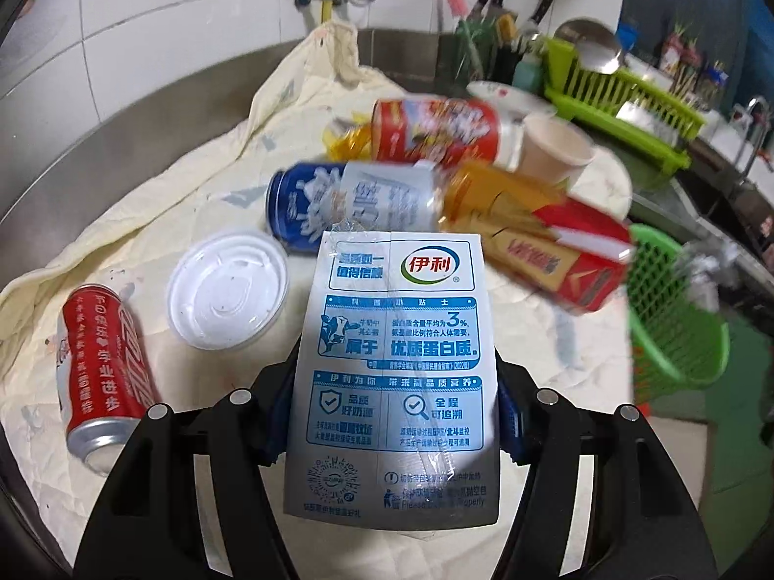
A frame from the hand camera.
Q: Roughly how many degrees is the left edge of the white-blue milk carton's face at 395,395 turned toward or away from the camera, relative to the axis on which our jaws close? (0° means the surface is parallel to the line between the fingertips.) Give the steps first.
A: Normal (right, down, forward): (-0.06, -0.50, -0.86)
Line between the fingertips: (1.00, 0.01, -0.01)
Result: 3° away from the camera
